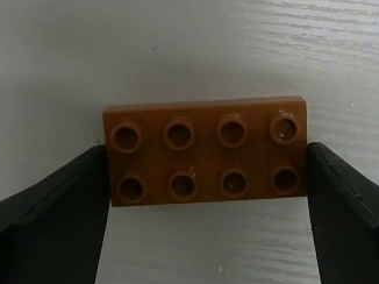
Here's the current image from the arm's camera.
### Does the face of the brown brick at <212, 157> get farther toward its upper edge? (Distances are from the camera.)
No

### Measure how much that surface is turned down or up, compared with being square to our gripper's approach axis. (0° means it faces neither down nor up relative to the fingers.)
Up by 42 degrees

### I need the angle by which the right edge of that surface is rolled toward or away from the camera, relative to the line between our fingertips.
Away from the camera by 2 degrees

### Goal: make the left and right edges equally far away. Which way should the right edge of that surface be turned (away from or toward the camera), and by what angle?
0 degrees

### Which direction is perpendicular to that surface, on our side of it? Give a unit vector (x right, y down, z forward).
(-0.05, 0.23, -0.97)

